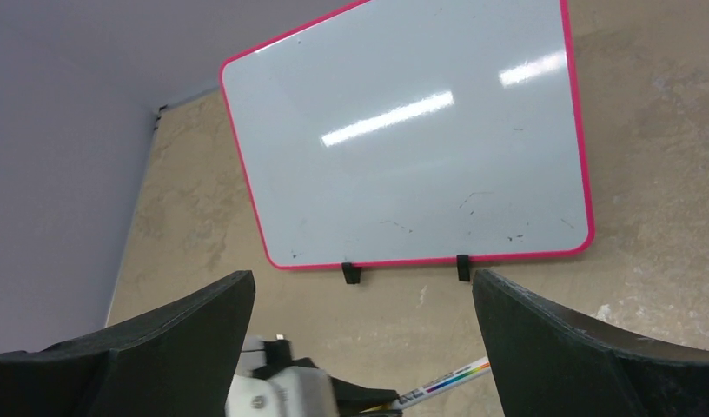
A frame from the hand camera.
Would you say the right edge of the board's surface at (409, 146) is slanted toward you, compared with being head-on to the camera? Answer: yes
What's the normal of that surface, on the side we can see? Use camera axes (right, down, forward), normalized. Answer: (-0.47, 0.24, -0.85)
